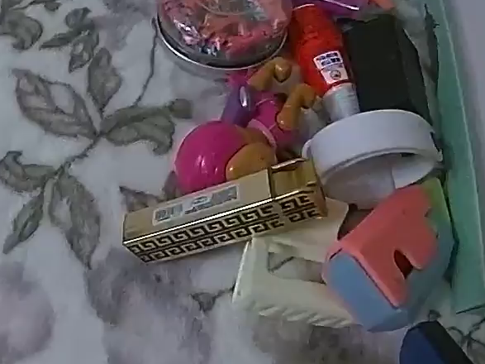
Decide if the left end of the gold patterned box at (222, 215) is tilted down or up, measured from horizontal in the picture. down
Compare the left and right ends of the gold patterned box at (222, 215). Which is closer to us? right
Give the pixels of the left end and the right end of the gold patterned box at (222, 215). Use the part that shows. (123, 245) and (321, 185)
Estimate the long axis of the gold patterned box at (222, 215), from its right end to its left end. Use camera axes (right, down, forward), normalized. x=-0.93, y=0.30, z=0.23
